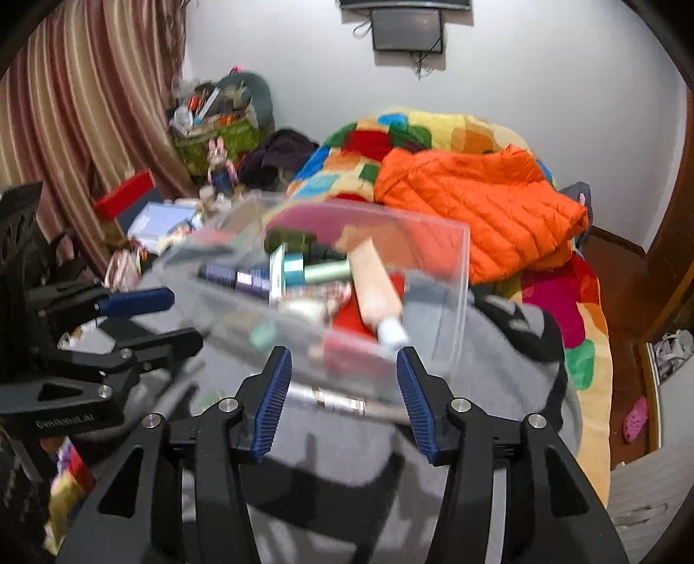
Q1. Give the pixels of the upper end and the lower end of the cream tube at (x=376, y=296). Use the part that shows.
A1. (x=359, y=241) and (x=392, y=350)

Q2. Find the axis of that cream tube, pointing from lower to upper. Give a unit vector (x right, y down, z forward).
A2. [-0.14, -0.68, 0.72]

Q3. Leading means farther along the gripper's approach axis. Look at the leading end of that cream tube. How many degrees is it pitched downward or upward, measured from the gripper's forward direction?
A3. Upward by 30°

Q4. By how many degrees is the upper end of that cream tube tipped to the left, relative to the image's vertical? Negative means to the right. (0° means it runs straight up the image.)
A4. 17

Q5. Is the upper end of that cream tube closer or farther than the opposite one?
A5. Farther

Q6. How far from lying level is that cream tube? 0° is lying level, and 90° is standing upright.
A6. 1°

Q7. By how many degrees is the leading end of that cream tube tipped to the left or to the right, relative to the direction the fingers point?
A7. To the left by 8°

